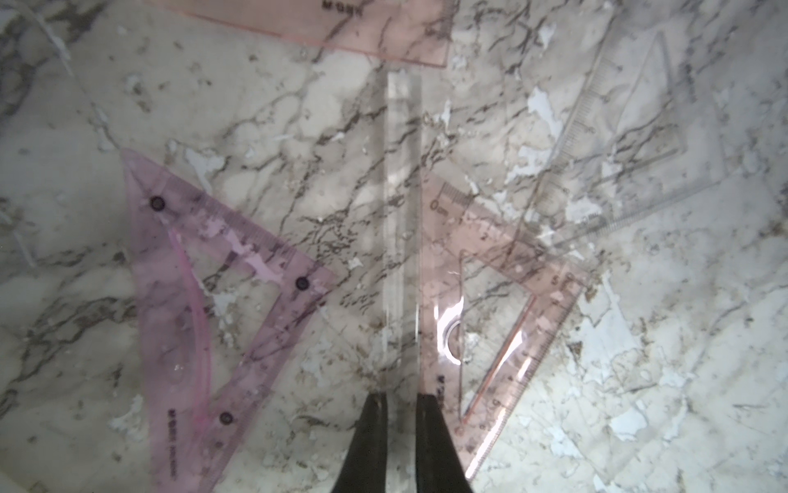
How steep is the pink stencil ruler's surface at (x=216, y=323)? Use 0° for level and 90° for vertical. 0°.
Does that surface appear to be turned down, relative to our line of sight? Yes.
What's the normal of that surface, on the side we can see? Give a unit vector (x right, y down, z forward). [0.09, 0.12, -0.99]
